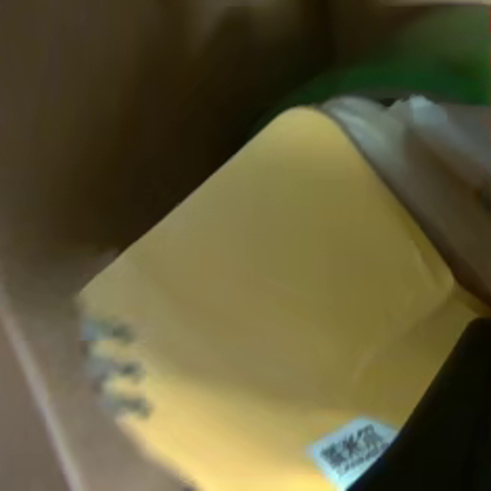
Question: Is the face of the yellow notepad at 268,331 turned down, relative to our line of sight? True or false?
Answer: true

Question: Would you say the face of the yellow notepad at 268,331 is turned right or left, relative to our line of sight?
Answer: left

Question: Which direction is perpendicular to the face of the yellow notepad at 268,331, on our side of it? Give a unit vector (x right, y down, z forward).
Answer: x=-0.56, y=0.35, z=-0.75

